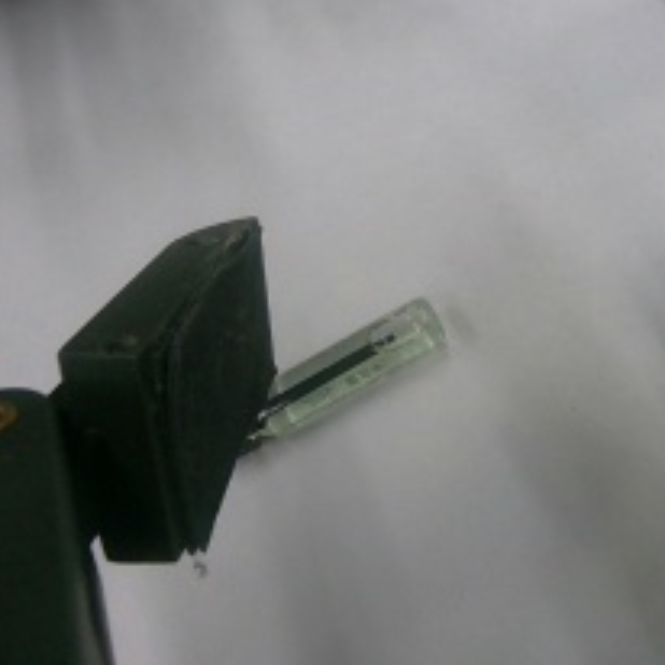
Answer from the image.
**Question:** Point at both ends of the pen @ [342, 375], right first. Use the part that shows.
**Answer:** [439, 316] and [240, 439]

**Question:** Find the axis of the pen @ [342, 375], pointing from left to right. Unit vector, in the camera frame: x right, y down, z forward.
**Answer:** (0.81, -0.51, -0.27)

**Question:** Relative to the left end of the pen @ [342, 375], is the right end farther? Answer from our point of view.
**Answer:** Nope.

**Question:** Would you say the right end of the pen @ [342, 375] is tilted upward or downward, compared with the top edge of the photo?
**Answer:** Up.

